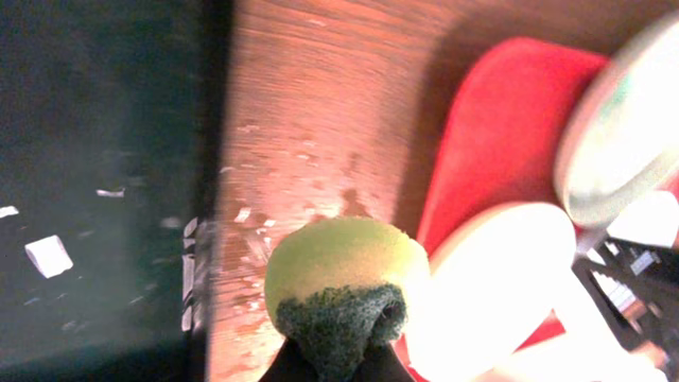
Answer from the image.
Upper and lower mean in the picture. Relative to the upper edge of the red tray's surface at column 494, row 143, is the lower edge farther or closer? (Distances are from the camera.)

farther

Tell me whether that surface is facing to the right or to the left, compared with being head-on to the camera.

right

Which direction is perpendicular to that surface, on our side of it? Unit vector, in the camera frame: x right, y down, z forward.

[0.41, 0.40, -0.82]

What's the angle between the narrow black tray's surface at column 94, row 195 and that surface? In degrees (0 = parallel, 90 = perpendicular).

0°

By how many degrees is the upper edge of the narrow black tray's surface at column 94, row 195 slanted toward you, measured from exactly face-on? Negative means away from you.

24

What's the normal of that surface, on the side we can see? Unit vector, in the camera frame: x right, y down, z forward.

[0.41, 0.39, -0.82]

